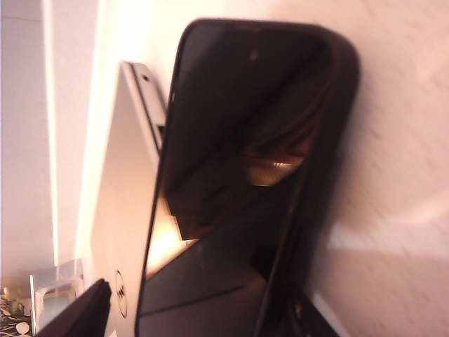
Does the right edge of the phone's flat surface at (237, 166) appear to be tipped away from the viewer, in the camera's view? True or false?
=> false
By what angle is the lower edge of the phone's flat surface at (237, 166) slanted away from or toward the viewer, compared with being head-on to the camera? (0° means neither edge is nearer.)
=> 5 degrees away
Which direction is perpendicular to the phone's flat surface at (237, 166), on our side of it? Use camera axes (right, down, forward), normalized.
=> x=-0.80, y=0.06, z=-0.60
